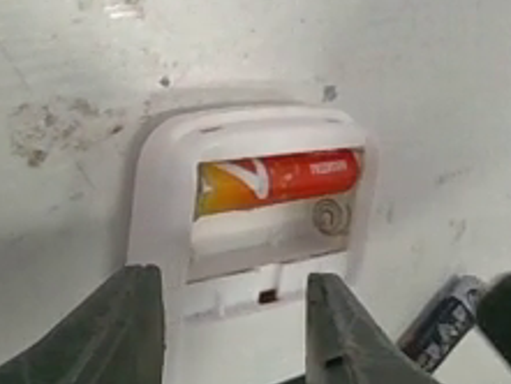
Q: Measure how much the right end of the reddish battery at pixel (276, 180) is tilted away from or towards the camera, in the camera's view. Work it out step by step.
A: Ends: right (361, 169); left (191, 190)
Axis, left to right (right, down, forward): [0.76, -0.10, 0.64]
Result: 42° away.
